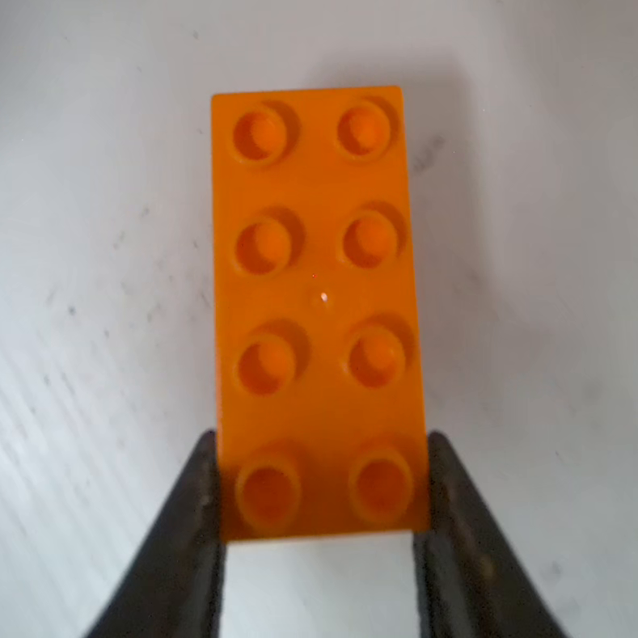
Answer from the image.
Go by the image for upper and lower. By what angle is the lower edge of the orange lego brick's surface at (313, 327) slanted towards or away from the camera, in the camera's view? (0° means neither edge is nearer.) 6° away
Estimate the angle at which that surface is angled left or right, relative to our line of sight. 3° right
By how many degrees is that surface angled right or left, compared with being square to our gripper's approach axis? 5° right
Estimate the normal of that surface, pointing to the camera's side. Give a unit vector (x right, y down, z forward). [0.06, 0.08, -0.99]
